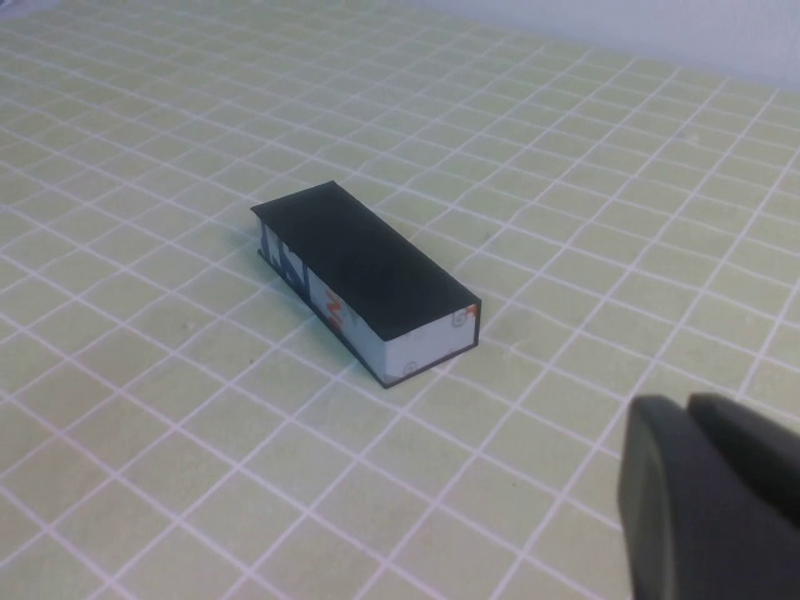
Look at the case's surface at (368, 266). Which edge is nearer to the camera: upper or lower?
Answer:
The lower edge.
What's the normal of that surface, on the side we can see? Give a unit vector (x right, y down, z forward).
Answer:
[-0.01, -0.79, -0.62]
